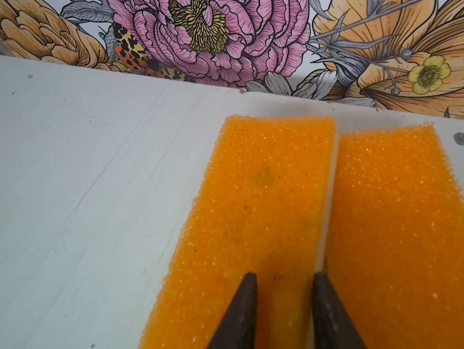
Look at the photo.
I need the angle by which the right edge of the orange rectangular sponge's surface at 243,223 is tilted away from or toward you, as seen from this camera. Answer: toward me by 16°
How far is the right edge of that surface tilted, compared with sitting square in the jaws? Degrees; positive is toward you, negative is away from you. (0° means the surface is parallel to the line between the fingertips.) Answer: 7
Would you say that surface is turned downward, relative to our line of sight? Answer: no
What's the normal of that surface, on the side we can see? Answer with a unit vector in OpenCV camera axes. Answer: (-0.29, -0.52, -0.81)
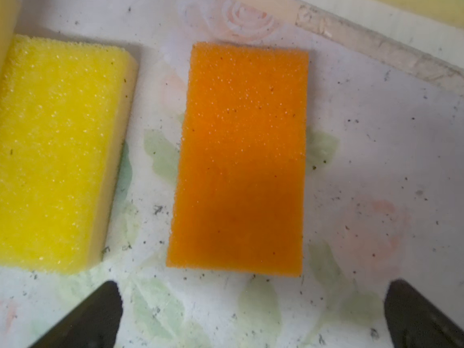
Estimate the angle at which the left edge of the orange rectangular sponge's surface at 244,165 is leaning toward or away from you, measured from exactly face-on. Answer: away from me by 2°
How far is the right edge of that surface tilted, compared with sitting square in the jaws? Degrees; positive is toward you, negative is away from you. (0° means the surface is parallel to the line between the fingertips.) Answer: 1
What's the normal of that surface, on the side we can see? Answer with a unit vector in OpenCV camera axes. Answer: (-0.09, -0.07, -0.99)
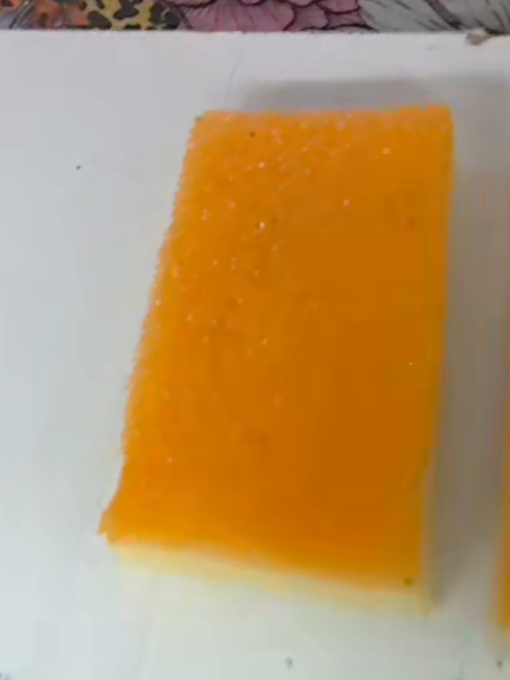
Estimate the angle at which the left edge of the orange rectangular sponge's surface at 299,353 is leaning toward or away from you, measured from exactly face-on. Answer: away from me by 9°
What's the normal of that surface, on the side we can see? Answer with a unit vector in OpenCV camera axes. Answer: (-0.17, -0.52, -0.84)
